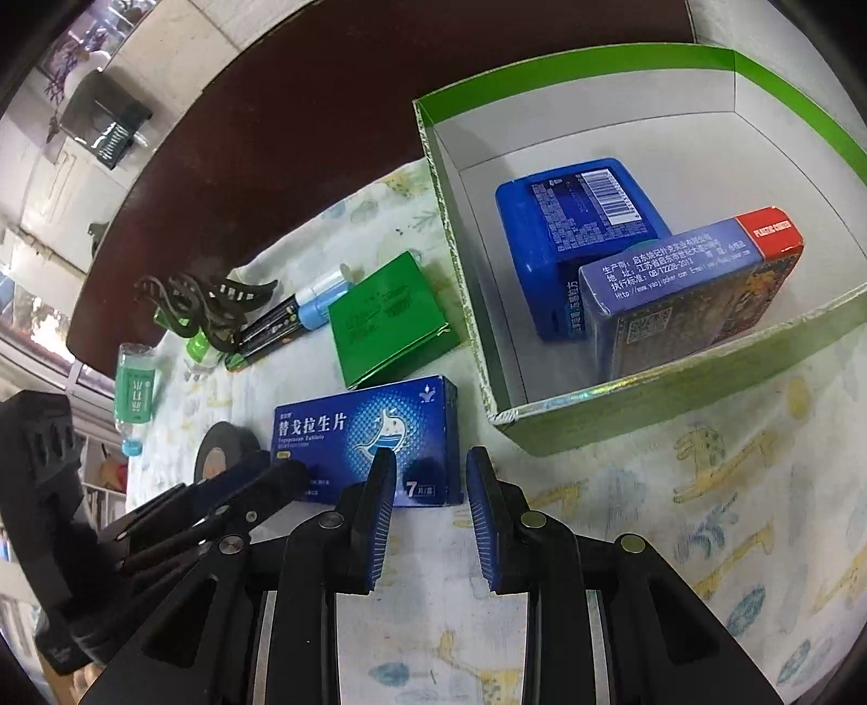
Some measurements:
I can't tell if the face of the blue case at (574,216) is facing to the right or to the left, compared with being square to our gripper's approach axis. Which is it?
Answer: To the left
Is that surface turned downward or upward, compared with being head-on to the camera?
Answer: Upward
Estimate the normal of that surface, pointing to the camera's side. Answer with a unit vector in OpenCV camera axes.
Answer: [-0.43, -0.38, -0.82]
